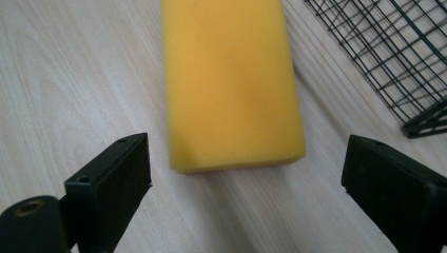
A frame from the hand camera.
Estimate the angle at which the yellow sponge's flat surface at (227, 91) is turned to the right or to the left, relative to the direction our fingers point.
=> 2 degrees to the left
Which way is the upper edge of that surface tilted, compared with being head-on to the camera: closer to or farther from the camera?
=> farther from the camera
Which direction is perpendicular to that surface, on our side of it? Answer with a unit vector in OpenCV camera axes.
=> x=-0.02, y=-0.17, z=-0.99
